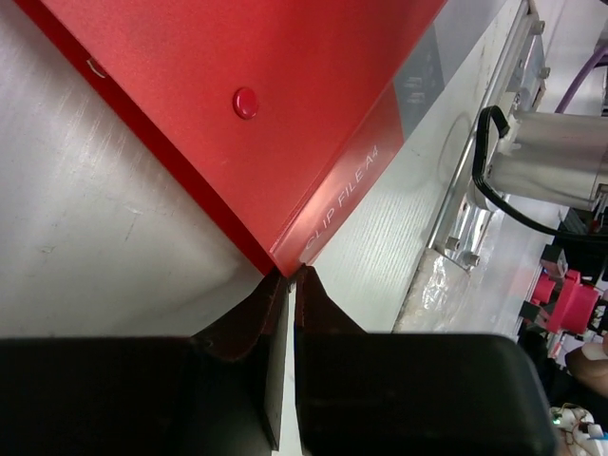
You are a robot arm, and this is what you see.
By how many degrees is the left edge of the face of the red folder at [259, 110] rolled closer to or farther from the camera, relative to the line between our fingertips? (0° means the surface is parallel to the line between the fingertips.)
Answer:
45° closer to the camera.
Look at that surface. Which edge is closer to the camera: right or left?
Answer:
The left edge.
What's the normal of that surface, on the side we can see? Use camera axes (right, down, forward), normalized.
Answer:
(0.70, 0.24, -0.67)
